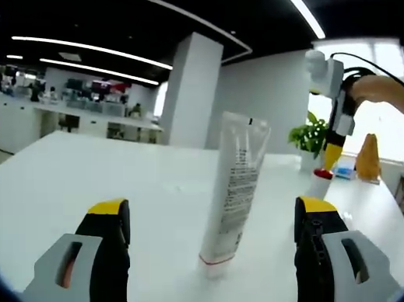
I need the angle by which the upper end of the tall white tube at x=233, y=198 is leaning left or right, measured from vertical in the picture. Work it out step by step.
Ends: upper x=249, y=115; lower x=209, y=277
Result: 14° right
